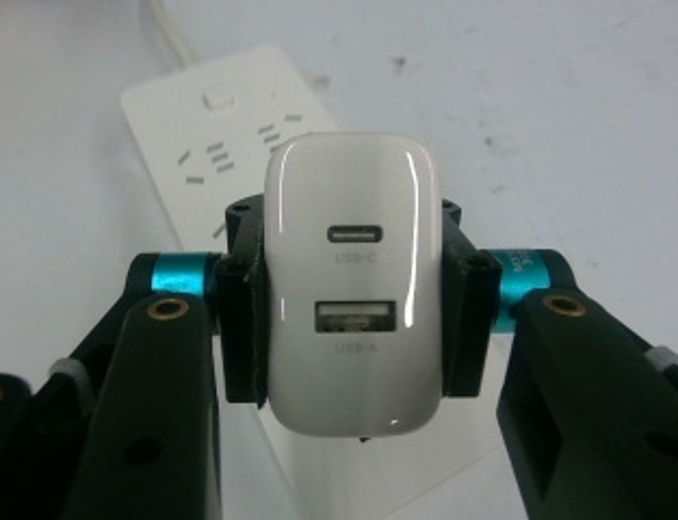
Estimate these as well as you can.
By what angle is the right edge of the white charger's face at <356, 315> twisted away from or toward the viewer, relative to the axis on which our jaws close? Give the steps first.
Normal (right, down, forward): [0.04, 0.03, -1.00]
Line between the fingertips: [1.00, 0.01, 0.09]
Result: Toward by 3°.
